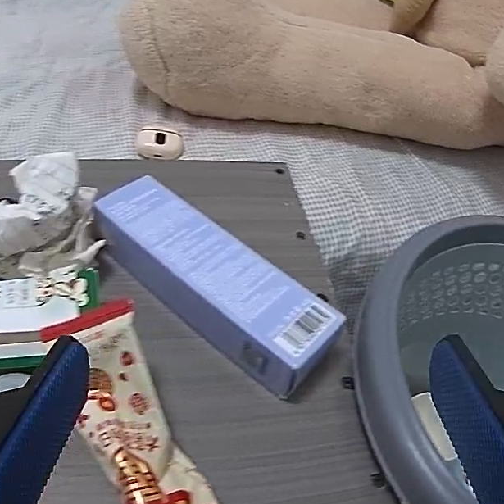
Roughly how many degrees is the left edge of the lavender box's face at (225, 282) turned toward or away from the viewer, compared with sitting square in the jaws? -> toward by 9 deg
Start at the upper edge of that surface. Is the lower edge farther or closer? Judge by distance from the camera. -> closer
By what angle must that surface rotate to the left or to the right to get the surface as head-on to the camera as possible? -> turn it left by 9 deg
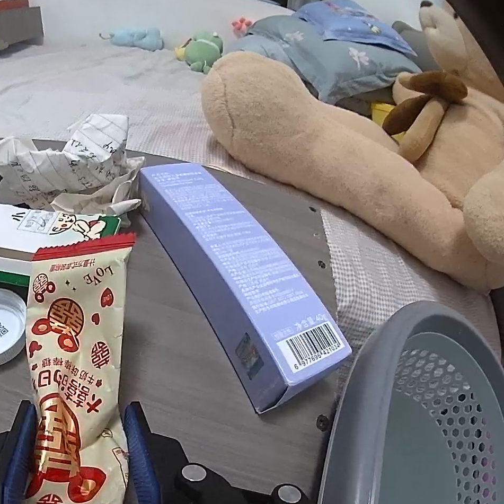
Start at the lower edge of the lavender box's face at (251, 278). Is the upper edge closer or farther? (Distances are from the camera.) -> farther
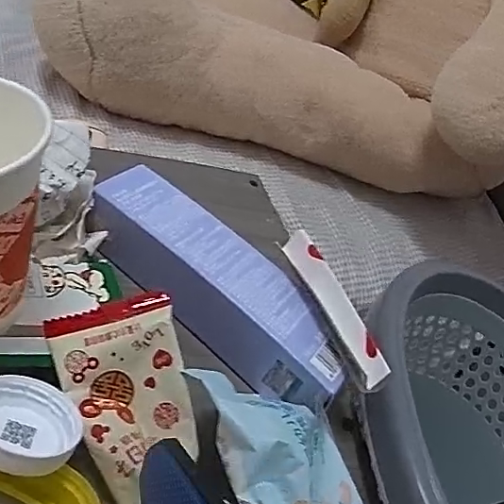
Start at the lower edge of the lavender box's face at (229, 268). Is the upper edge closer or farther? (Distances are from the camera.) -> farther
